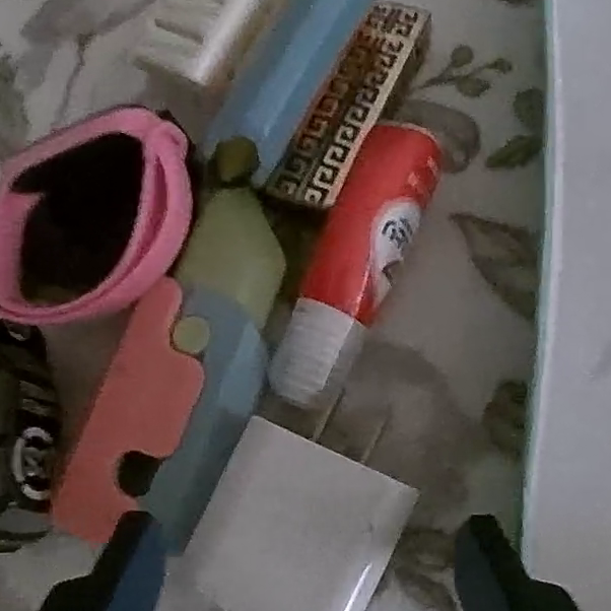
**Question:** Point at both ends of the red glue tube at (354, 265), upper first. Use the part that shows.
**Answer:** (412, 124) and (295, 405)

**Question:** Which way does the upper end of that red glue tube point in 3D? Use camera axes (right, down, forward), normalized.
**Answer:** (0.38, -0.92, 0.06)

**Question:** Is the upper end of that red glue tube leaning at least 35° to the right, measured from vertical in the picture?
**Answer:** no

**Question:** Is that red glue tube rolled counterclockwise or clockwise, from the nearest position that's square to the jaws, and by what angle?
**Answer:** 23° clockwise

